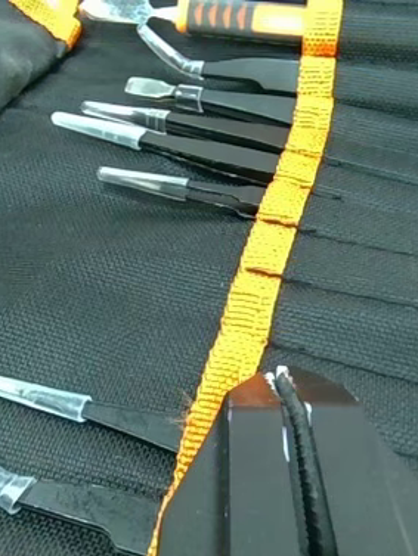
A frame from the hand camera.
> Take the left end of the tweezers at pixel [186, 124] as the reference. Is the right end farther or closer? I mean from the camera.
closer
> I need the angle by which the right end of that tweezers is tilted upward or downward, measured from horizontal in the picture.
downward by 10°
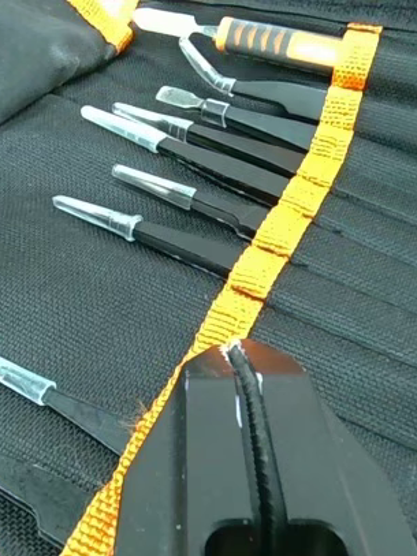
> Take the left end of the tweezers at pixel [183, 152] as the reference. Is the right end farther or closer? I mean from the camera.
closer
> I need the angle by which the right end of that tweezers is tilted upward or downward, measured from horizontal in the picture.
downward by 23°
